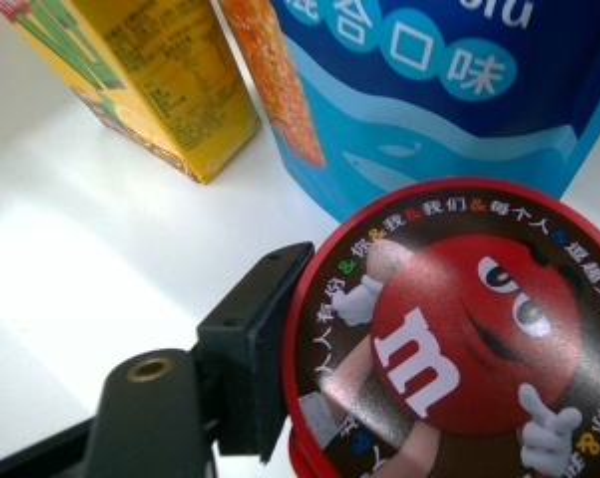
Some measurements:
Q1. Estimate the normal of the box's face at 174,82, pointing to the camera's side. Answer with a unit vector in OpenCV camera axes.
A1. x=0.74, y=0.52, z=-0.42

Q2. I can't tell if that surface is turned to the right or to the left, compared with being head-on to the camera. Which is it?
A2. right

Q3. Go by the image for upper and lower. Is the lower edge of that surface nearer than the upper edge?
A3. no

